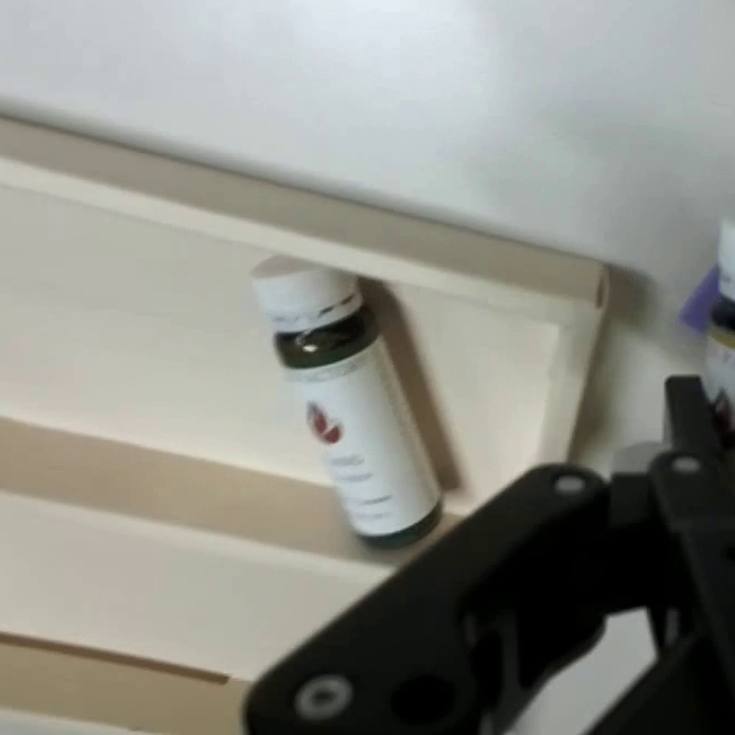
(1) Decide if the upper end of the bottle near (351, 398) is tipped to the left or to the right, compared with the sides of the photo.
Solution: Left.
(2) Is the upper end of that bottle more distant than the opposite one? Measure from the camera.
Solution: No.
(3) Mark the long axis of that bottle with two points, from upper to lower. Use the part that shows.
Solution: (289, 251) and (411, 542)
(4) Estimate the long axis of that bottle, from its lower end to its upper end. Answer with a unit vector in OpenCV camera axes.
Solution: [-0.33, -0.86, -0.38]
